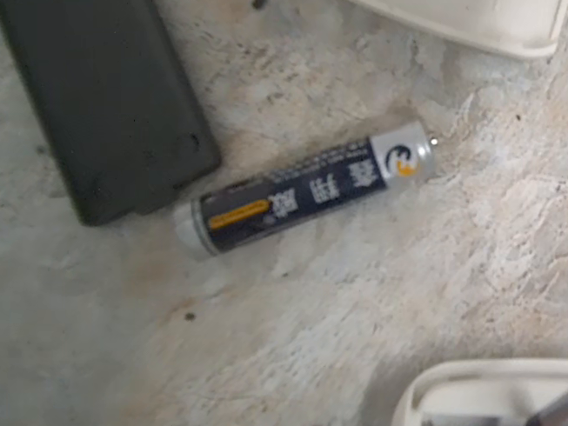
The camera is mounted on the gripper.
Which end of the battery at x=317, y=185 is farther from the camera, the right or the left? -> left
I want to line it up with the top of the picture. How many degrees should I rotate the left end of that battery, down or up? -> turn it up by 21 degrees
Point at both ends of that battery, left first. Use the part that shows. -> x=178, y=238 and x=436, y=139
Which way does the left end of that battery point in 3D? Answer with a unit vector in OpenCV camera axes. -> (-0.92, 0.35, 0.20)
